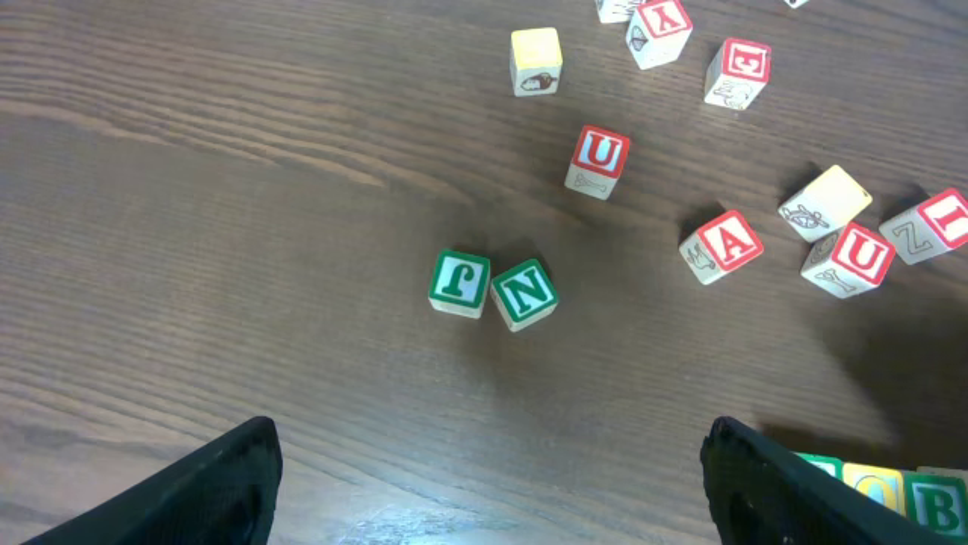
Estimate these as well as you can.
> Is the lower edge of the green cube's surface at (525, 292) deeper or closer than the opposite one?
closer
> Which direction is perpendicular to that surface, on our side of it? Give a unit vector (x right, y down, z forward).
[-0.02, -0.27, -0.96]
